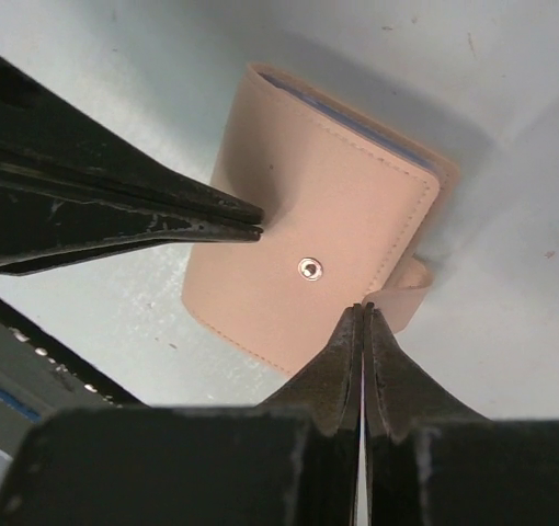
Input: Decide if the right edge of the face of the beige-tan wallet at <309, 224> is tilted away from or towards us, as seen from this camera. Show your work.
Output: Normal (right, down, forward): x=-0.44, y=0.43, z=-0.79
Result: Towards
